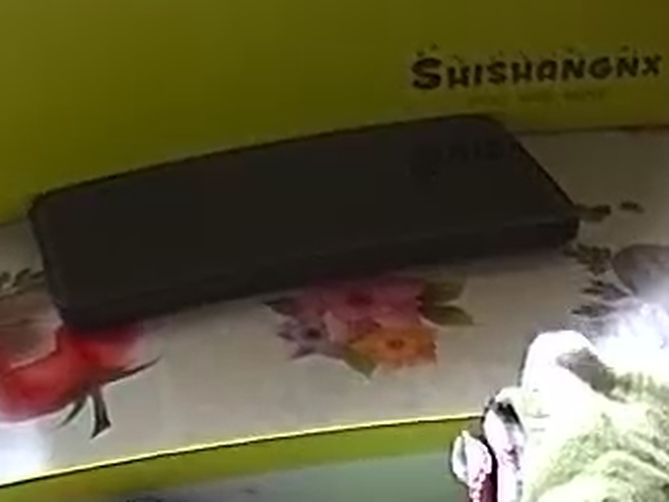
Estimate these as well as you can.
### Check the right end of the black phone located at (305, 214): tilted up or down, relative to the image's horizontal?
Up

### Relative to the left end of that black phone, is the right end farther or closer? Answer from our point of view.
Farther

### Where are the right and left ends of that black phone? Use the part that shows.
(572, 180) and (41, 271)

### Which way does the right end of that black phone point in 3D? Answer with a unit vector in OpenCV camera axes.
(0.96, -0.19, 0.21)

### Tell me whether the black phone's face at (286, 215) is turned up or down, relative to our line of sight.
Up

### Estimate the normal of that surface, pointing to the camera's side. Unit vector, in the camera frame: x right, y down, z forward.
(-0.04, -0.81, -0.58)

